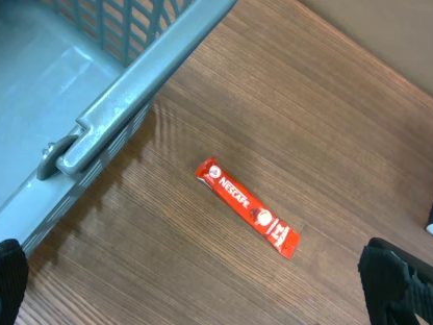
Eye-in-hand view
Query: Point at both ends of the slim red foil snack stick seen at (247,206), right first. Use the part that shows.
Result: (297,249) and (201,165)
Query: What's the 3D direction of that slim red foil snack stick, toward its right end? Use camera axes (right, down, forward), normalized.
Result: [0.75, 0.65, 0.05]
